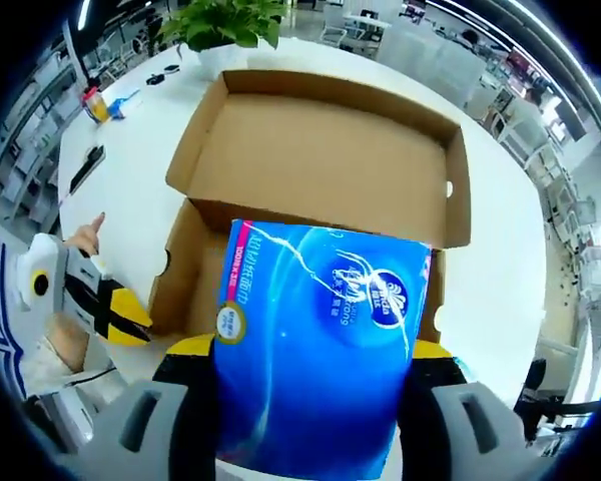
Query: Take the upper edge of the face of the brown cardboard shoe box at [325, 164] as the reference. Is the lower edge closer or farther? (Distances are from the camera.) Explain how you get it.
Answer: Normal (right, down, forward): (0.01, -0.09, -1.00)
Result: closer
